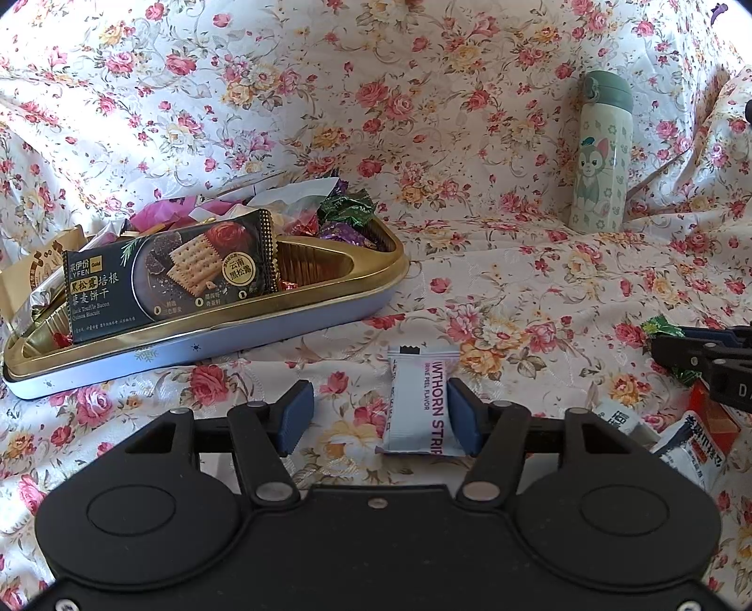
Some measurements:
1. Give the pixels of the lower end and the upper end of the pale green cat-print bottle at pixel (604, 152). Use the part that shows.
(592, 234) and (607, 70)
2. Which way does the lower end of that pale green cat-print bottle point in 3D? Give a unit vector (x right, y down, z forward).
x=-0.05, y=0.91, z=0.40
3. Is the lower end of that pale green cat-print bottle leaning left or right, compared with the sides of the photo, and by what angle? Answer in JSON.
{"direction": "left", "degrees": 5}
